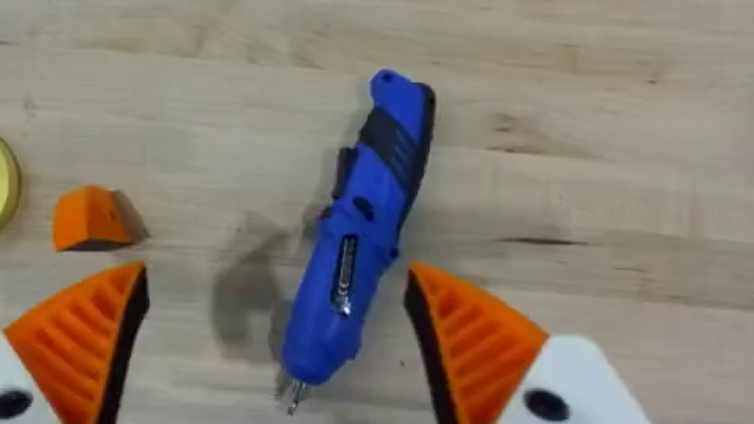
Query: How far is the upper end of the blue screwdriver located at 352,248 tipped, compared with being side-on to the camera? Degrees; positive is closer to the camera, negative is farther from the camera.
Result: -6
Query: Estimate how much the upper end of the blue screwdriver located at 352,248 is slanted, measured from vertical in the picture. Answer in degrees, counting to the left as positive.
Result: -21
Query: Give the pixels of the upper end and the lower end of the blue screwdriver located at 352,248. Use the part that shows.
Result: 417,79 and 290,413
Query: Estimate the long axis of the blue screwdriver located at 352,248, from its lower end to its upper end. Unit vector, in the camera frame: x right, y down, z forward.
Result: [0.34, -0.93, 0.17]
